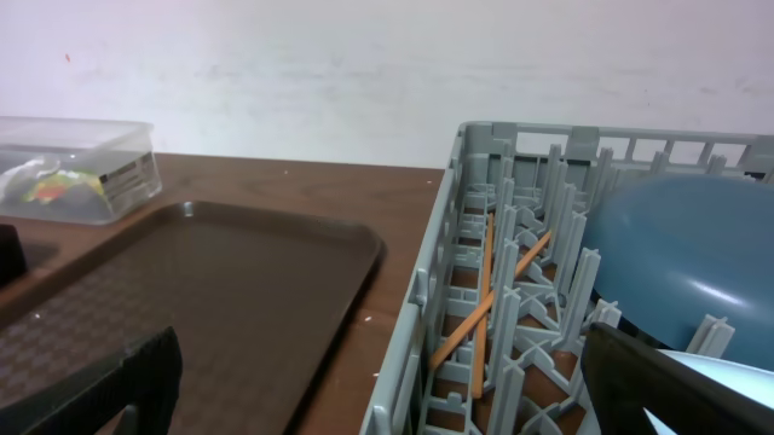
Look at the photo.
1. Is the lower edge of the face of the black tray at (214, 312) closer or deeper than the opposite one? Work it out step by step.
Normal (right, down, forward): (-0.02, -0.86, -0.50)
Result: closer
